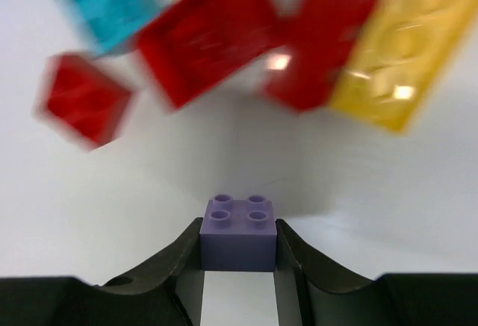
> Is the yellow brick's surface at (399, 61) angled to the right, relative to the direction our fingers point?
Nope
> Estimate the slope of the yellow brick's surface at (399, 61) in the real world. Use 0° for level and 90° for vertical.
2 degrees
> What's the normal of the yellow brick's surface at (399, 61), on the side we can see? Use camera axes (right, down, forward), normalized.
[-0.19, 0.34, -0.92]
